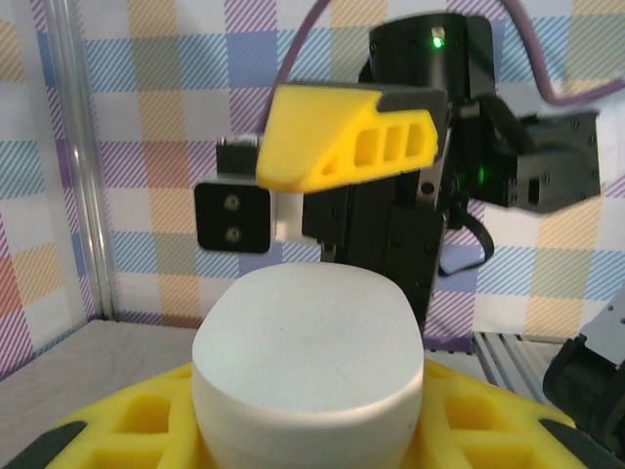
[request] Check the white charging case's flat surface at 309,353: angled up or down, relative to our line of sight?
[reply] up
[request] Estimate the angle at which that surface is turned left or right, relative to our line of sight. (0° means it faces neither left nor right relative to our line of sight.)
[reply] 3 degrees right
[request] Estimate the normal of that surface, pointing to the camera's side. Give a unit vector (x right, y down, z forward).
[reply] [0.03, -0.96, -0.28]
